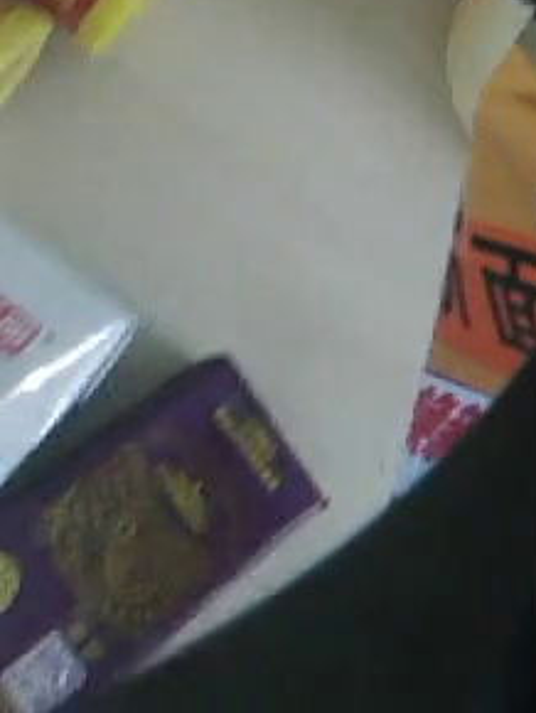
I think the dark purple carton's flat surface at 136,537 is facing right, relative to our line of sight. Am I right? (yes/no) Yes
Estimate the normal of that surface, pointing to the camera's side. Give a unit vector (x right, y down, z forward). (0.29, -0.09, -0.95)
